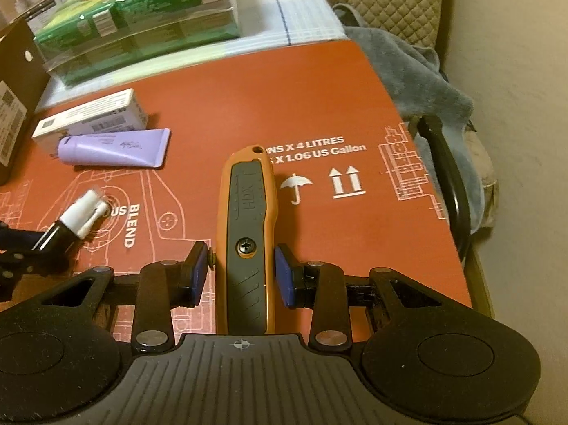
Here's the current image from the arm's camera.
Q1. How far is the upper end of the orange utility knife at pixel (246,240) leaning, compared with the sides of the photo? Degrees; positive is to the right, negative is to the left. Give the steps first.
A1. Ends: upper (248,145); lower (245,335)
Result: 1

